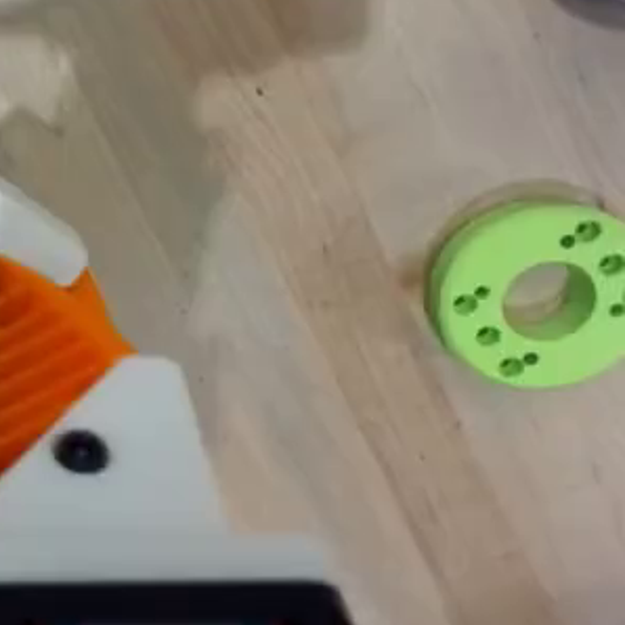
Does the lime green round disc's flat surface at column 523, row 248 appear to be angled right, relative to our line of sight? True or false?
true

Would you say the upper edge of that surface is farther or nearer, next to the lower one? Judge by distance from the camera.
nearer

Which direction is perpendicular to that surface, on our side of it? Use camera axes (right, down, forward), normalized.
x=0.24, y=0.34, z=-0.91

